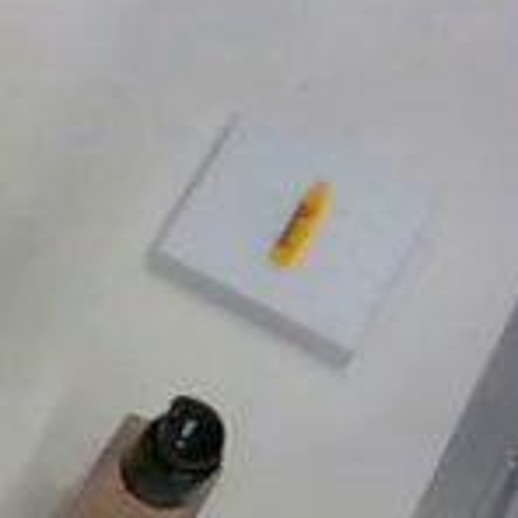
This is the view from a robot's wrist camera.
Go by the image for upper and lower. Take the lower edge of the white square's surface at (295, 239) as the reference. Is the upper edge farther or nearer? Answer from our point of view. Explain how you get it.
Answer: Normal (right, down, forward): (0.34, -0.52, -0.78)
Result: farther
